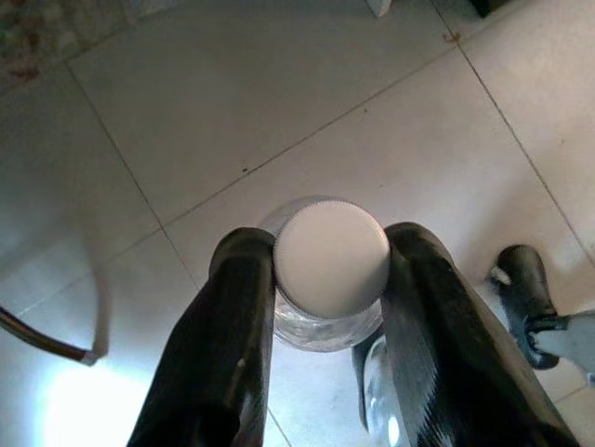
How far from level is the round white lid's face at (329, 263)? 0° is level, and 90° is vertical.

10 degrees.

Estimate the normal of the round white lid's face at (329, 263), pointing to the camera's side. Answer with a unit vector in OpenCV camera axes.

[0.00, -0.15, -0.99]

